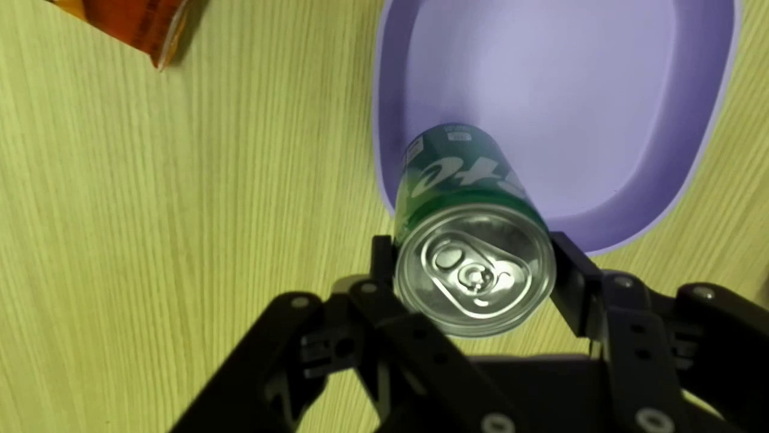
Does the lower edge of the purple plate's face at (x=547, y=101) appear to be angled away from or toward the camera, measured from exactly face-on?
Away

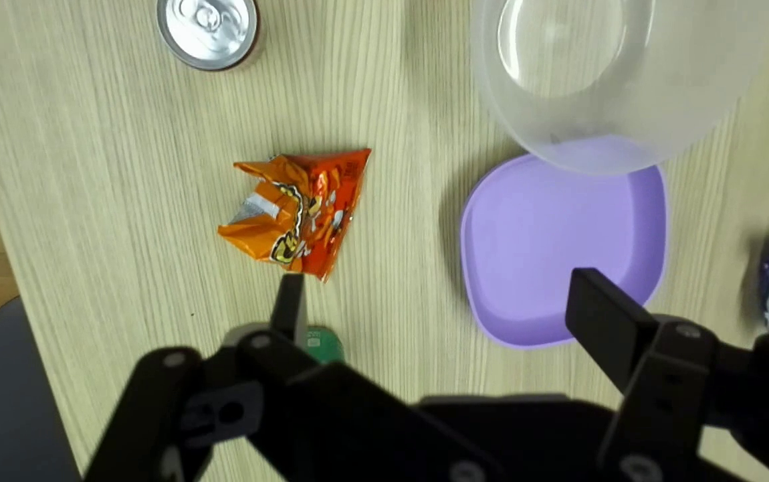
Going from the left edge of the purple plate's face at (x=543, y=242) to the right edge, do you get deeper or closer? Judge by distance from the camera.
Deeper

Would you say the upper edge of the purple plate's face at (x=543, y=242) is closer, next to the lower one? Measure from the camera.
Yes

